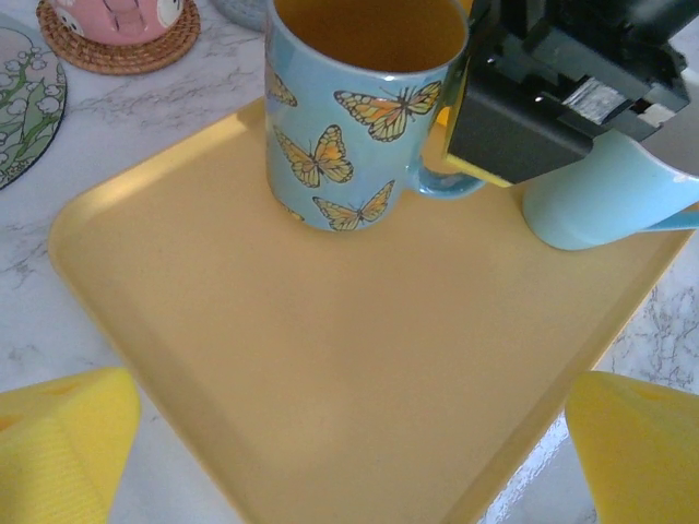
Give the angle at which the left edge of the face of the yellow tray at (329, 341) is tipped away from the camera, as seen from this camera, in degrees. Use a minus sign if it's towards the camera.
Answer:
-8
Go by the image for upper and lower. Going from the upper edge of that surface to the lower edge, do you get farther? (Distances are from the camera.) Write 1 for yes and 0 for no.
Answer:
0
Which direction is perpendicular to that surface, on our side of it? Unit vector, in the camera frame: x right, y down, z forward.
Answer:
(0.17, -0.39, -0.90)
